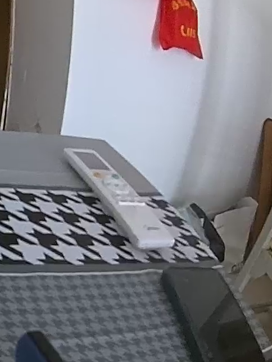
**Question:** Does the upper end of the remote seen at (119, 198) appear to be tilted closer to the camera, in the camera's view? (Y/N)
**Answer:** N

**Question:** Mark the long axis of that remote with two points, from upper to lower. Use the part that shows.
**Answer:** (68, 145) and (164, 255)

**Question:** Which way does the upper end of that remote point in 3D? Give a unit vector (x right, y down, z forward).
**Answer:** x=-0.54, y=-0.48, z=0.69

